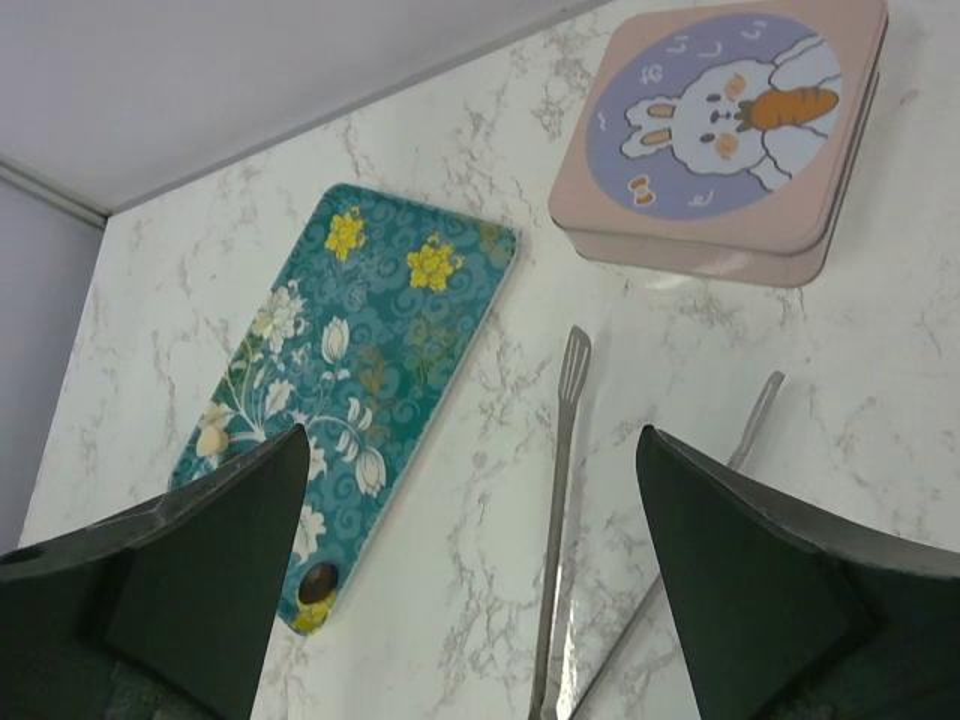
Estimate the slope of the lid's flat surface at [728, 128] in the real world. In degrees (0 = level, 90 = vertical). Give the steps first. Normal (right, down, forward): [-0.47, -0.31, -0.83]
Up: [-0.47, -0.31, -0.83]
Result: 0 degrees
